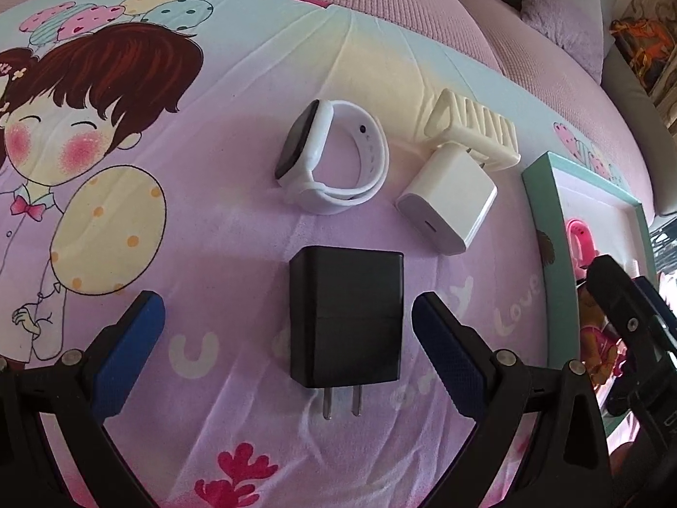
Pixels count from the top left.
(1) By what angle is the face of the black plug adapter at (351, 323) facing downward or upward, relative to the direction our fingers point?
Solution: 34° up.
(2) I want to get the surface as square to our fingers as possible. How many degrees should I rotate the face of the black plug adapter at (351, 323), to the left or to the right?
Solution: Turn it 13° left.
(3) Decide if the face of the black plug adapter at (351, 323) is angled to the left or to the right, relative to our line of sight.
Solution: Right.
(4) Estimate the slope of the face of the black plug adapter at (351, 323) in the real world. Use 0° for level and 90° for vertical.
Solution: 6°.
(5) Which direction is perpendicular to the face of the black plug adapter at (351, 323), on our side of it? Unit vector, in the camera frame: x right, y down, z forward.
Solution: x=0.36, y=-0.18, z=-0.92
